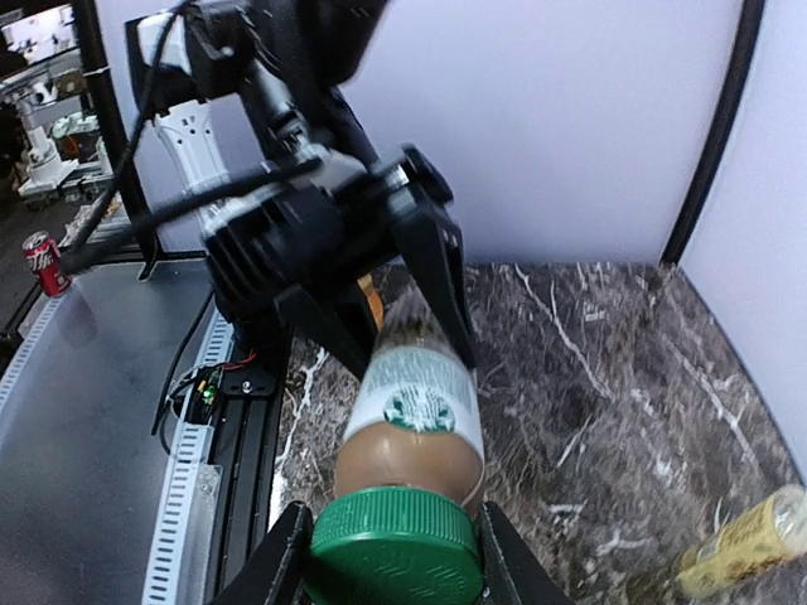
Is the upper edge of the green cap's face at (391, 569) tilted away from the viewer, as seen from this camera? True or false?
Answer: false
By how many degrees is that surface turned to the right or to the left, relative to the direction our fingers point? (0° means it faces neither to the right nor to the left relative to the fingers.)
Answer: left by 1 degree
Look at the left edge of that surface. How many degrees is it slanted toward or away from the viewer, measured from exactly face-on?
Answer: away by 2 degrees
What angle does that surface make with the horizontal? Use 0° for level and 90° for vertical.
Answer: 64 degrees
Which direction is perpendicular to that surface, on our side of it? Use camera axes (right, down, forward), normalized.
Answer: x=0.00, y=0.29, z=-0.96
